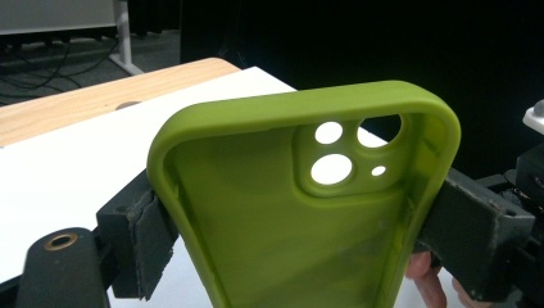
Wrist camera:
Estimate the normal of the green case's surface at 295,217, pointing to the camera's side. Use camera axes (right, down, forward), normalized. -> [0.10, 0.50, -0.86]
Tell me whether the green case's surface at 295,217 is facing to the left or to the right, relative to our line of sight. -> Right
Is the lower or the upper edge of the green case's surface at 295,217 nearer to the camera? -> Upper
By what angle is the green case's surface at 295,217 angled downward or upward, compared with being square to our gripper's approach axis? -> Down by 13 degrees
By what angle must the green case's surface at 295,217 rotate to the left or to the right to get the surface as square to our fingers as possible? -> Turn it left by 6 degrees
